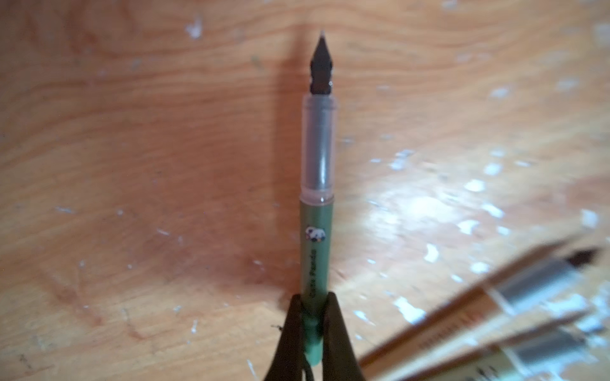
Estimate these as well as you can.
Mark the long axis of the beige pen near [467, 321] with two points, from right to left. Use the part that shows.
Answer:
[598, 250] and [364, 376]
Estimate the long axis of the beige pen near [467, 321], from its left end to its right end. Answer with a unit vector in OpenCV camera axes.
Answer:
[0.73, -0.61, -0.29]
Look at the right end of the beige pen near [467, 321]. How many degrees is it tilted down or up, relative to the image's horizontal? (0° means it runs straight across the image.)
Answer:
Up by 28 degrees.
